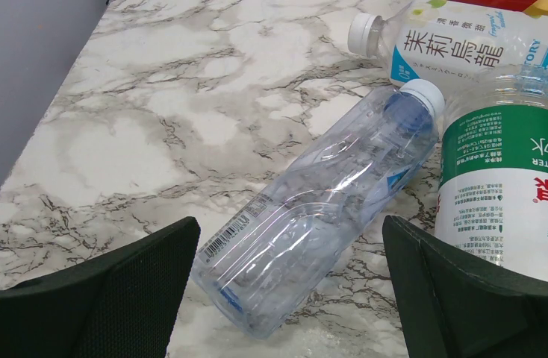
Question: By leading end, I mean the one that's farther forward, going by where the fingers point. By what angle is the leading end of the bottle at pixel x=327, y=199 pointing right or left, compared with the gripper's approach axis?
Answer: 43 deg right

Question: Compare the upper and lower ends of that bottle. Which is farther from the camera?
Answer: upper

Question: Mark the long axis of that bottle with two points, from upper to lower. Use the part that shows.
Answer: x=434, y=86 and x=221, y=311

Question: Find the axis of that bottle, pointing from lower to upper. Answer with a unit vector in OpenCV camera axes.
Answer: x=0.70, y=-0.66, z=0.27

